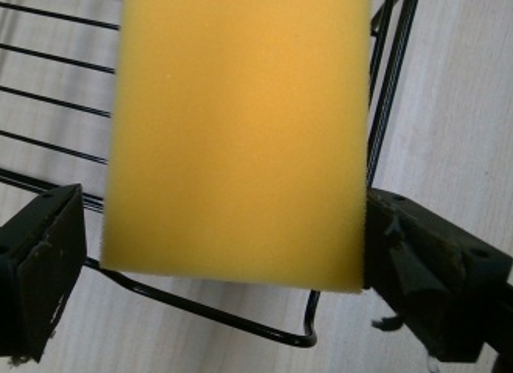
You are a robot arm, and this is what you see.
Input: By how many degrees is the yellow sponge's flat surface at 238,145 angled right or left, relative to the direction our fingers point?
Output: Left by 3 deg.
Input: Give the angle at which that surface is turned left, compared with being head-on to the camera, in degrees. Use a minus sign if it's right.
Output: -6
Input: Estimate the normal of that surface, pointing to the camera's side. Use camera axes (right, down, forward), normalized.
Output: [0.15, -0.06, -0.99]
